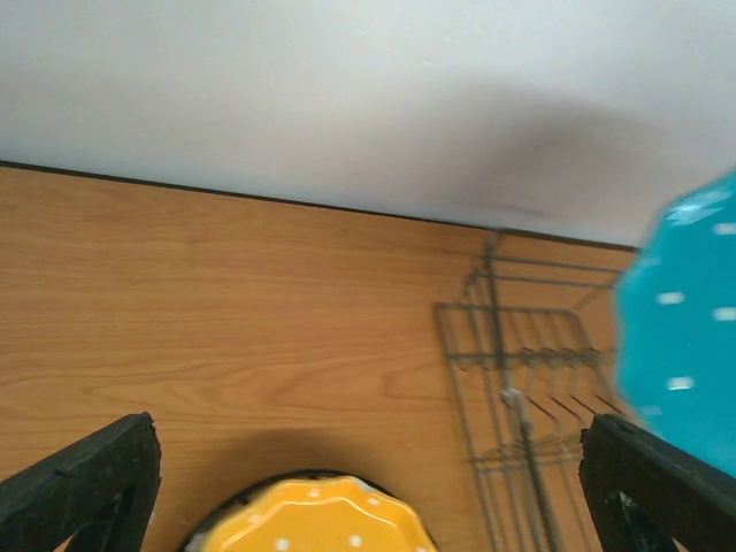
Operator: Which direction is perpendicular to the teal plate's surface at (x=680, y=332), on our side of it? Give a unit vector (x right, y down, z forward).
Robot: (-0.35, -0.05, -0.94)
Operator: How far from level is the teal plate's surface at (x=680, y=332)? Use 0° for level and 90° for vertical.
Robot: 50 degrees
